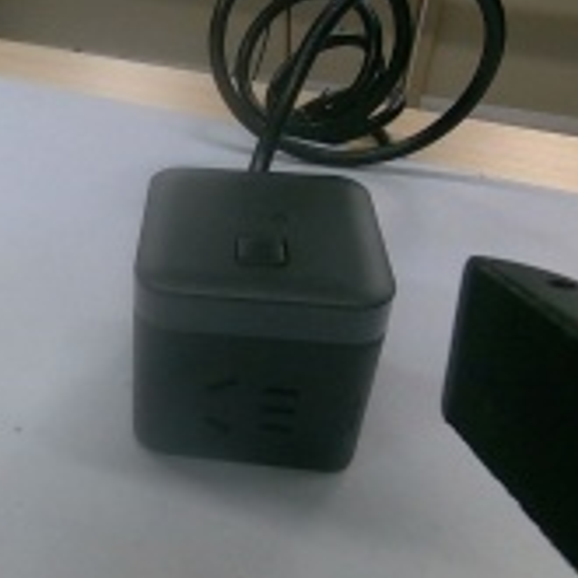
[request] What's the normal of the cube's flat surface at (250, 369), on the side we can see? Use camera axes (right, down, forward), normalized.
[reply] x=0.05, y=0.60, z=-0.80
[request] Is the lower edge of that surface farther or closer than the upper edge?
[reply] Farther
